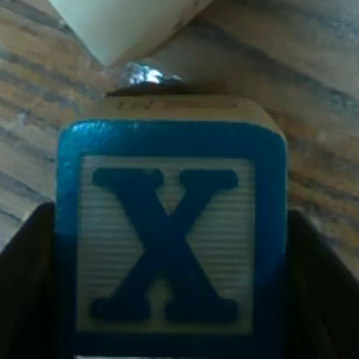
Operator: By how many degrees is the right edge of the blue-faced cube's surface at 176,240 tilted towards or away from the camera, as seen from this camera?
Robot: 0 degrees
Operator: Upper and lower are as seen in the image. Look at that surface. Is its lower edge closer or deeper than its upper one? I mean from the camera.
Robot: deeper
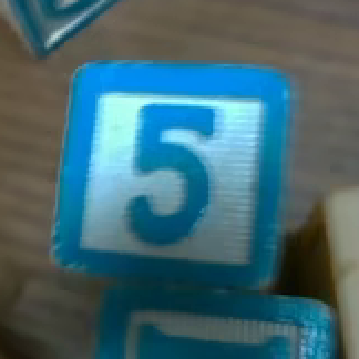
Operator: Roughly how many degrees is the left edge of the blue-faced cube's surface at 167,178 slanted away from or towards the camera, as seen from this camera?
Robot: away by 5 degrees
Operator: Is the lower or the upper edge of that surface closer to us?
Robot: lower
